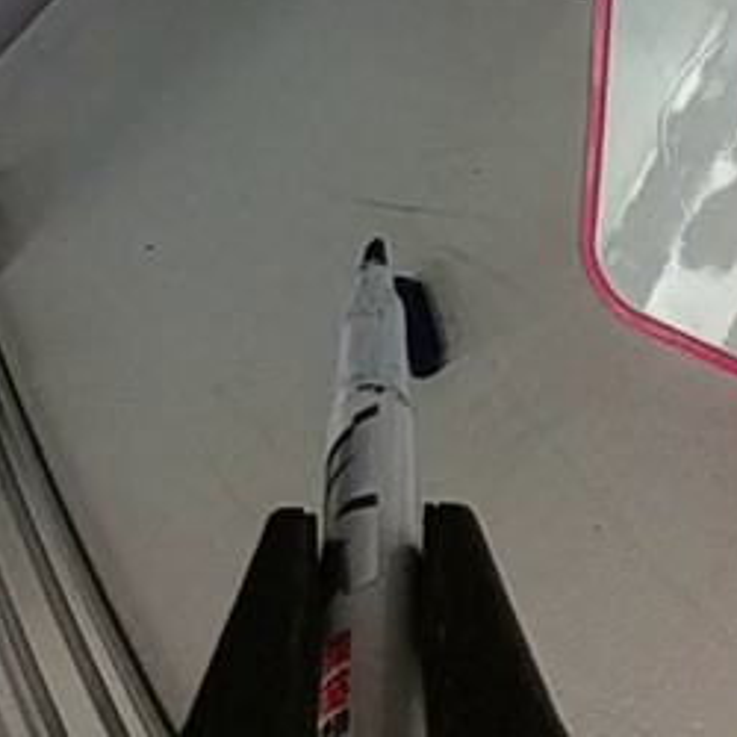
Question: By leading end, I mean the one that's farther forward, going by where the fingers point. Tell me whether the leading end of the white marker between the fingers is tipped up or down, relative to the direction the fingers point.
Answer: down

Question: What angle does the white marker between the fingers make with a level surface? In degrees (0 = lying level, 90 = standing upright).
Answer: 28 degrees

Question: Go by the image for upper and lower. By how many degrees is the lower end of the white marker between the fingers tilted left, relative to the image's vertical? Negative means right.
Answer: 1

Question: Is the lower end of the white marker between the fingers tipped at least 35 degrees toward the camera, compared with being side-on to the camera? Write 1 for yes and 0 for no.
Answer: 1

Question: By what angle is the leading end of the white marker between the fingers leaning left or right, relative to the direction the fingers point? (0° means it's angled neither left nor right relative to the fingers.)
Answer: 1 degree right

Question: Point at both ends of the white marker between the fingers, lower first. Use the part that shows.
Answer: <368, 736> and <379, 243>

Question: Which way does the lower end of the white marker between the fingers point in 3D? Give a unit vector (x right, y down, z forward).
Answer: x=-0.02, y=0.60, z=-0.80

